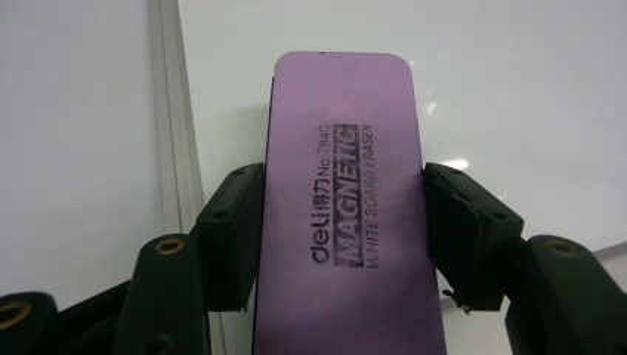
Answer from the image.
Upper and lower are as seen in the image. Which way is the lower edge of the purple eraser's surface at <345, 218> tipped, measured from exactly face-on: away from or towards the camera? towards
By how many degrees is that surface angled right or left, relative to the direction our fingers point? 2 deg right
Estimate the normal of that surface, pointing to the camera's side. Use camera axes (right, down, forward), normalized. [0.02, -0.38, -0.93]
